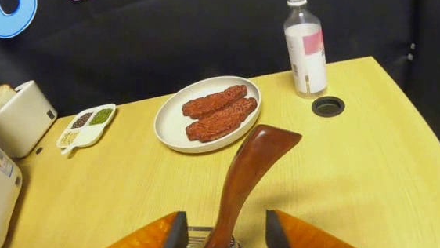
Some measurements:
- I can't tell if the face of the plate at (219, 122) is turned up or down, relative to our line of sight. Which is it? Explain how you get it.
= Normal (right, down, forward): (-0.40, -0.67, -0.62)
Result: Up.
